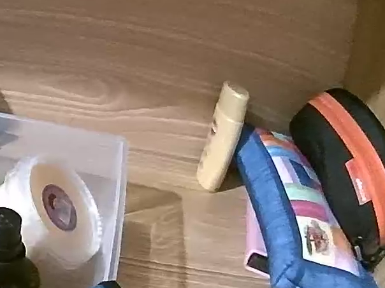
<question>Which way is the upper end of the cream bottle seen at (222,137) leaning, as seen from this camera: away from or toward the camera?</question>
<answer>Toward</answer>
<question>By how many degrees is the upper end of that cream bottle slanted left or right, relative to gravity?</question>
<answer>Left by 1 deg</answer>
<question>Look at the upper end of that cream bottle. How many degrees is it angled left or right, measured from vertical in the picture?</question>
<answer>Right by 16 deg</answer>
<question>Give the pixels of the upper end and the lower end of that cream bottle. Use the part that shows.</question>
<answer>(236,84) and (205,189)</answer>
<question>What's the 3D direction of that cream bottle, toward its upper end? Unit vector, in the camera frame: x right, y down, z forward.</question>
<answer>x=0.27, y=-0.86, z=-0.43</answer>
